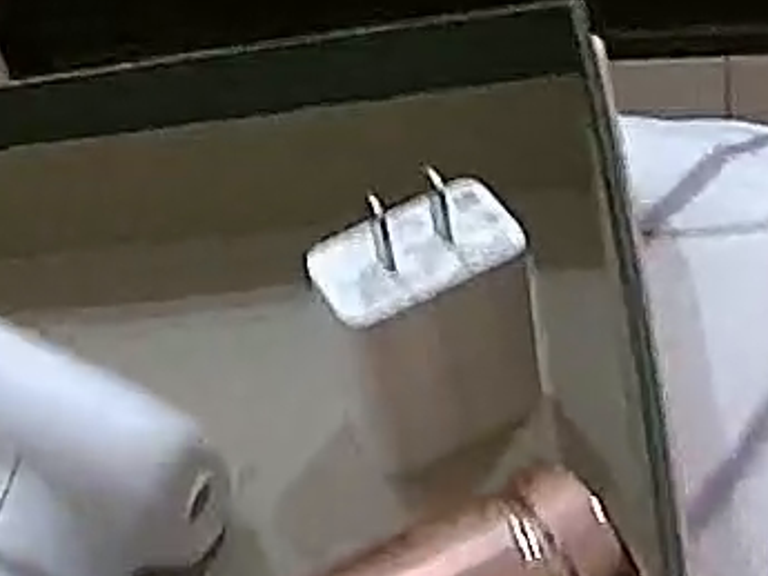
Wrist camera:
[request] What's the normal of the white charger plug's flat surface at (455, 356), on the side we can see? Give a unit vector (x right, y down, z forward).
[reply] [0.39, 0.56, -0.73]
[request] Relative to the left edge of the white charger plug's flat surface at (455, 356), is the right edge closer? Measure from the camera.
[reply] No.
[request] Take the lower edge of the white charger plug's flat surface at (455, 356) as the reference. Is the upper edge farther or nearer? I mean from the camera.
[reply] Nearer.
